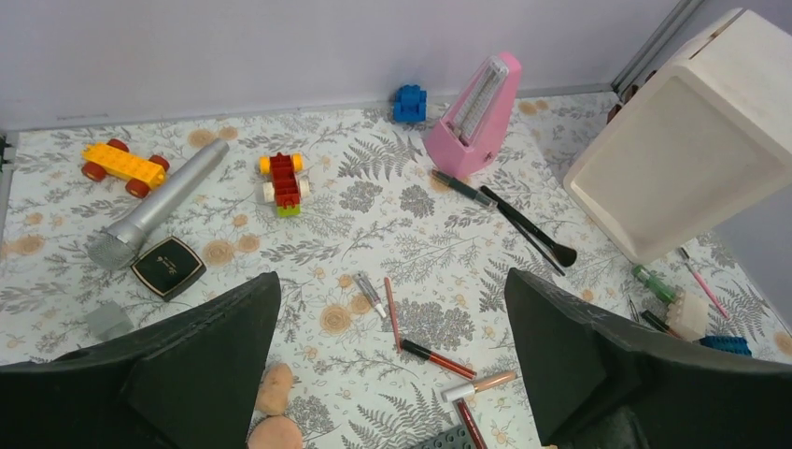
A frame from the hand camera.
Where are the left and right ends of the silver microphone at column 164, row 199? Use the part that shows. column 96, row 263 and column 225, row 142
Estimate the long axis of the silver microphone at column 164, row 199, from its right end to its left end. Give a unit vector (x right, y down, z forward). x=-0.35, y=0.70, z=-0.62
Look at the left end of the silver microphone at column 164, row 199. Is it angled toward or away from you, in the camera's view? Toward me.
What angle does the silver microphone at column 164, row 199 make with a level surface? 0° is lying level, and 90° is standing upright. 6°.
